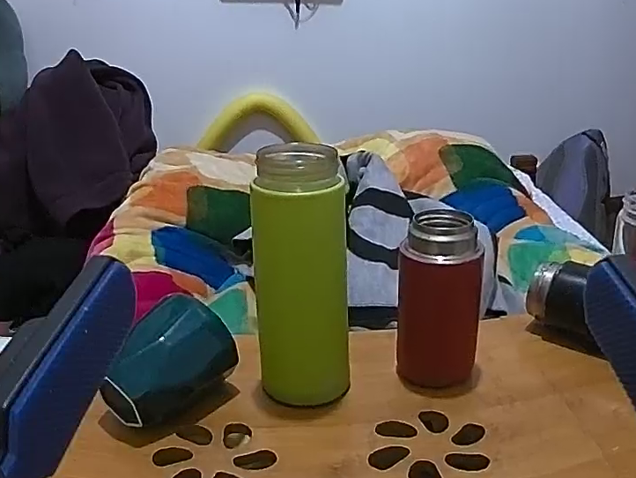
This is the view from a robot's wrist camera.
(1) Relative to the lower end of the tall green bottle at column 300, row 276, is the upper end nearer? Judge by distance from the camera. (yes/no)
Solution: yes
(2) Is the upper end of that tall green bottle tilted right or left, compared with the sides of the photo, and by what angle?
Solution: 2° left
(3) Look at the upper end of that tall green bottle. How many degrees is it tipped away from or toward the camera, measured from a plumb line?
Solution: 1° away
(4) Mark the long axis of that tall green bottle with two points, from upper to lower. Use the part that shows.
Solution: column 298, row 142 and column 305, row 408
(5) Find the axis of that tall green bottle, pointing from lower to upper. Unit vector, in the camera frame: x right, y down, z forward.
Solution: x=-0.01, y=-0.94, z=-0.35
